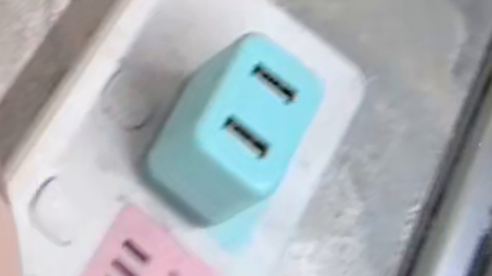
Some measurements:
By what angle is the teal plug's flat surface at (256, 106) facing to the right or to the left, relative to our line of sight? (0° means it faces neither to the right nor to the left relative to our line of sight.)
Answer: 30 deg to the right
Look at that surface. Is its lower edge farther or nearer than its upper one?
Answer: nearer
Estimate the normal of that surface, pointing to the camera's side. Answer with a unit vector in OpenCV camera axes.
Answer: (0.48, -0.22, -0.85)
